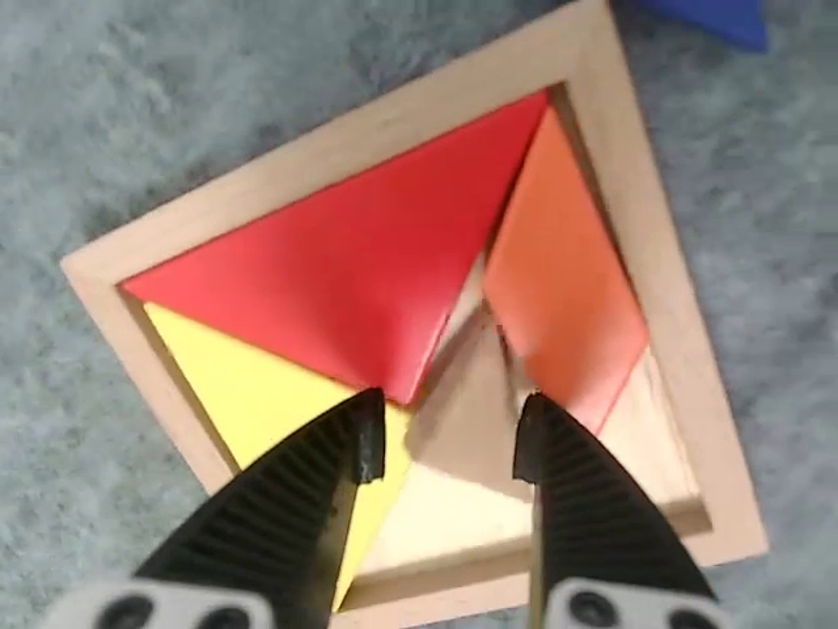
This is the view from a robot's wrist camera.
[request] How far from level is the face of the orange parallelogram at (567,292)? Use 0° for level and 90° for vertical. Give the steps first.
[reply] Normal (right, down, forward): x=-0.13, y=0.41, z=-0.90
Up: x=-0.20, y=0.41, z=-0.89
Result: 4 deg
